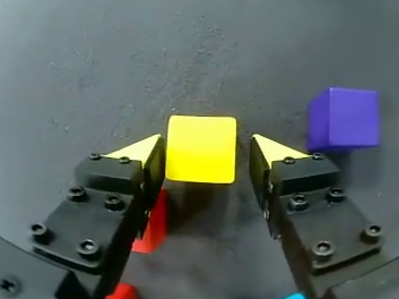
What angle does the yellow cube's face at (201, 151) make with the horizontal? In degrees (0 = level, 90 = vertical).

1°.

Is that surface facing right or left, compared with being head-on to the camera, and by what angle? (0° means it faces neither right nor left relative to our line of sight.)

4° left.

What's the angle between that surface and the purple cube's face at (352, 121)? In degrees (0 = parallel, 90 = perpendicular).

2°.

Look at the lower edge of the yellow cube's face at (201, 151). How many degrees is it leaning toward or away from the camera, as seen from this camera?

1° toward.

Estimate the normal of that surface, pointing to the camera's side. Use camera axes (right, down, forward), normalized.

[-0.08, -0.02, -1.00]

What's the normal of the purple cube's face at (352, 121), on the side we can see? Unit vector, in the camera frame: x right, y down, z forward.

[-0.09, -0.04, -0.99]

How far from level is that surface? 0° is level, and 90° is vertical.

1°.

